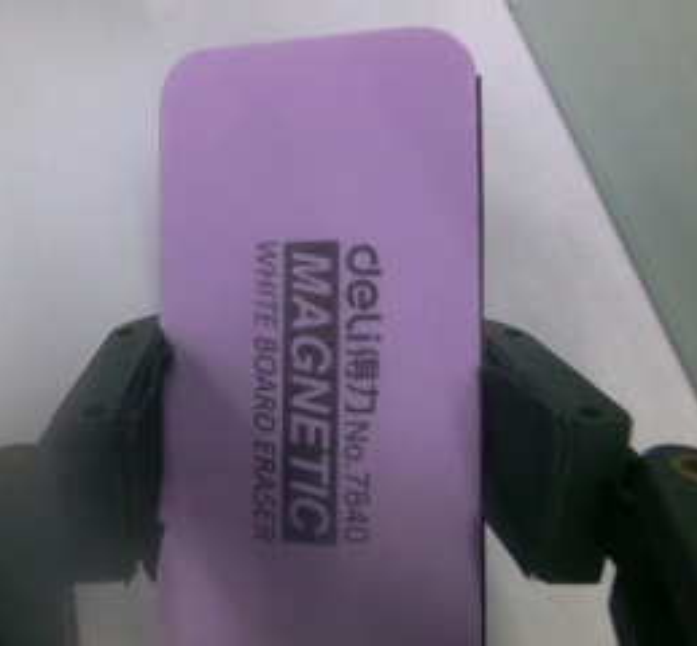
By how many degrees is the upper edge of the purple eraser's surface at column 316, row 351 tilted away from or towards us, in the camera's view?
1 degree away
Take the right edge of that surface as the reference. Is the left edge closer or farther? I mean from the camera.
Farther
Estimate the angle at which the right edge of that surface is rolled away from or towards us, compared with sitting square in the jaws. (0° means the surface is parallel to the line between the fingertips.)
14 degrees towards
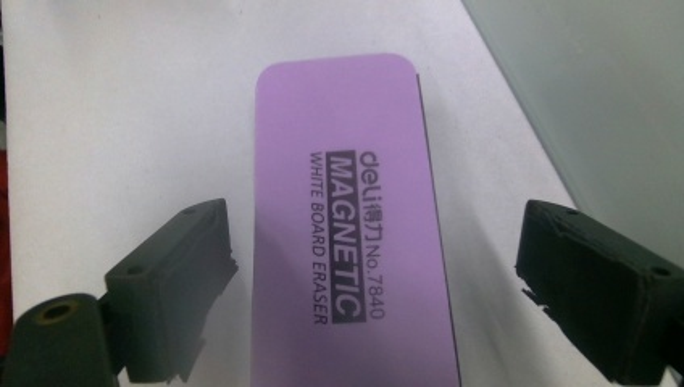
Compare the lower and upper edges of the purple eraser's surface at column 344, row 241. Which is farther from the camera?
Upper
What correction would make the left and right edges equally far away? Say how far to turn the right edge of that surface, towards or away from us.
Turn it 3 degrees away from us
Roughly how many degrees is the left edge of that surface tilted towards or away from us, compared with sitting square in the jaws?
4 degrees away
